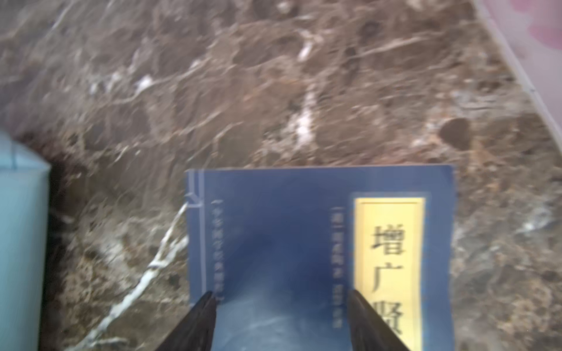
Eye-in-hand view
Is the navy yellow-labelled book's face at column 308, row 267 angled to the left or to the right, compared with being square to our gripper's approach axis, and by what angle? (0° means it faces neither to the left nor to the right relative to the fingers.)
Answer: Left by 5 degrees
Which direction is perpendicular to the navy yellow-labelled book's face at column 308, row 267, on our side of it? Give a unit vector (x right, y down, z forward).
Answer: [-0.06, 0.01, -1.00]
